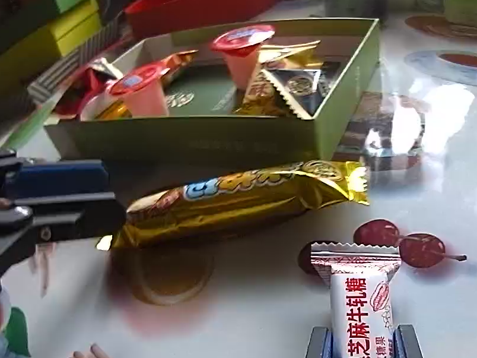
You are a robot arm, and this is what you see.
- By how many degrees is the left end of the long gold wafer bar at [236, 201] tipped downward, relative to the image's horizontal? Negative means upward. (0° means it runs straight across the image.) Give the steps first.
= Ends: left [108, 231]; right [367, 176]
Result: 12
